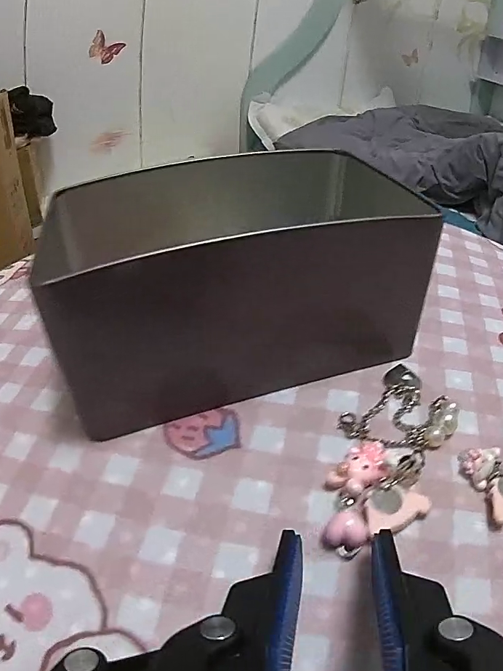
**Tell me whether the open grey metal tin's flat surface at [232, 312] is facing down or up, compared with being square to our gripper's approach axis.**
down

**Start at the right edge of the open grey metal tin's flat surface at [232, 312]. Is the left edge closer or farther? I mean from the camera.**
closer

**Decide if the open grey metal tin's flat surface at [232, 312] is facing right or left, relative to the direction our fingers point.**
right

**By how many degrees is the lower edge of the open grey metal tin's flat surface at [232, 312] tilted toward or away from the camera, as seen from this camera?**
34° away

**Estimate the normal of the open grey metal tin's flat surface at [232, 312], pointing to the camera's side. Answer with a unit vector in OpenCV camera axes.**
x=0.31, y=0.58, z=-0.76

